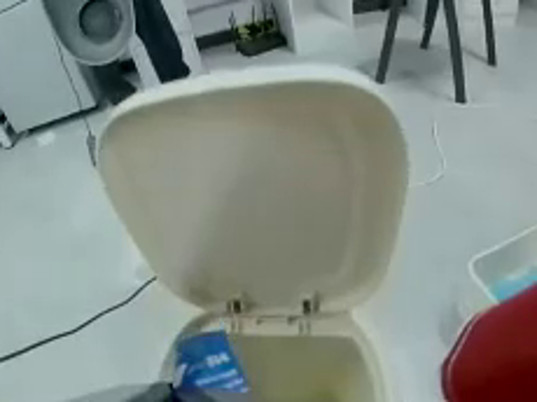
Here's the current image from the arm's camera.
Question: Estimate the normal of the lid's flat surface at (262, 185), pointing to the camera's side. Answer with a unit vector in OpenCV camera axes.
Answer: [-0.03, 0.76, -0.65]

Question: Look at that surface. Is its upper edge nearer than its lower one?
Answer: Yes.

